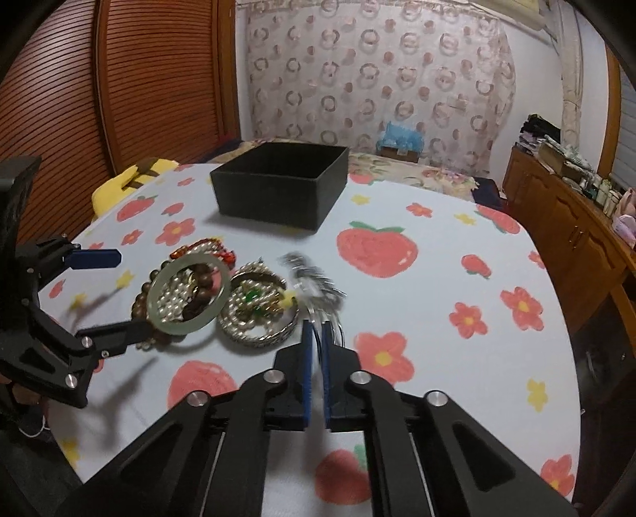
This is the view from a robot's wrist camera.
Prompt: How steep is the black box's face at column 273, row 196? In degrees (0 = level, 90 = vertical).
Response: 88 degrees

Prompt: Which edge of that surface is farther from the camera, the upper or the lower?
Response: lower

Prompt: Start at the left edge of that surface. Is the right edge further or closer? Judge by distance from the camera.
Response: closer

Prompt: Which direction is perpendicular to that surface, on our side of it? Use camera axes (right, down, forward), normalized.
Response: [-0.33, 0.64, -0.70]

